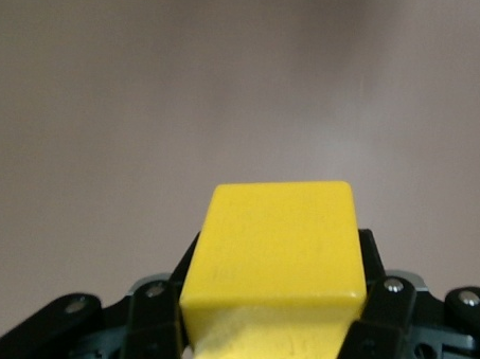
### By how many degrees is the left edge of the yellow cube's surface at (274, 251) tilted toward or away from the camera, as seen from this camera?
Away by 8°.

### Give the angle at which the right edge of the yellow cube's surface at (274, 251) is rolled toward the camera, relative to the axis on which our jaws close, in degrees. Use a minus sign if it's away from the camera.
2

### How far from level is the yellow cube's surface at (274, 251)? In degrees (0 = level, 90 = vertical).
74°.

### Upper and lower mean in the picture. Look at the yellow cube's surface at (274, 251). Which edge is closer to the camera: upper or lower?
Lower.

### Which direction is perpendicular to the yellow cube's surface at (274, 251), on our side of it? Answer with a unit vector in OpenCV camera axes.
(-0.13, -0.85, -0.52)

